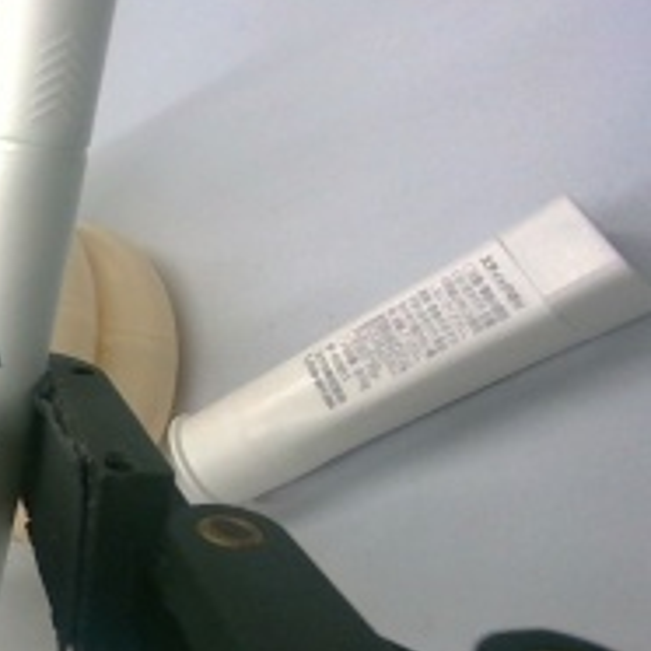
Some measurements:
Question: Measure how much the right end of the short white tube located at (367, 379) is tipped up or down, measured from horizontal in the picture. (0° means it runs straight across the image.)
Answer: up by 28 degrees

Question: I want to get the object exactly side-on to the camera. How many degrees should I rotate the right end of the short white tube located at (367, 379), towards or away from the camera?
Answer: turn it away from the camera by 14 degrees

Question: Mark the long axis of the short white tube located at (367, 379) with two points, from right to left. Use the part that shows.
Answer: (611, 248) and (177, 483)

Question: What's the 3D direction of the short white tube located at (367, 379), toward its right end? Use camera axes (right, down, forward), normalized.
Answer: x=0.80, y=-0.55, z=-0.23

